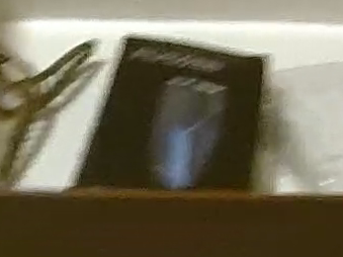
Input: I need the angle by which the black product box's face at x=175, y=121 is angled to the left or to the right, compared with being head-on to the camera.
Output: right by 8 deg
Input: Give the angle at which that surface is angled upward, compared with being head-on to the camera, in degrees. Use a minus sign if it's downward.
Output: 46
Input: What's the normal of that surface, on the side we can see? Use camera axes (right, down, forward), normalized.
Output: (0.09, -0.71, -0.70)
